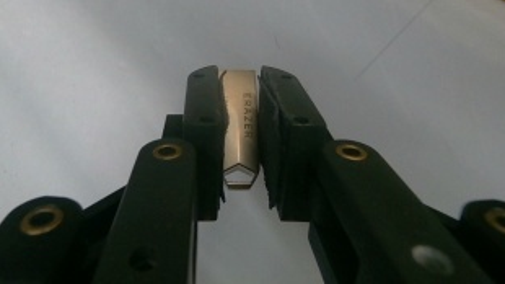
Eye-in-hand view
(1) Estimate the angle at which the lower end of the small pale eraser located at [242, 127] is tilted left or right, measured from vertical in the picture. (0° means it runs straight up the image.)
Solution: 1 degree right
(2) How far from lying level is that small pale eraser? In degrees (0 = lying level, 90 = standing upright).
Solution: 1 degree
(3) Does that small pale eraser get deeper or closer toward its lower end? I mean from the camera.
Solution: closer
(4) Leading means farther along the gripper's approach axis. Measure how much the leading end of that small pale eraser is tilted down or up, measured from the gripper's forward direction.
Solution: 45 degrees up
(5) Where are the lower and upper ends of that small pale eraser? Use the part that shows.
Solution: [243, 188] and [240, 69]
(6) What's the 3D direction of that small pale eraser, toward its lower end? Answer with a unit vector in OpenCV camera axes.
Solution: [0.03, 0.95, -0.31]
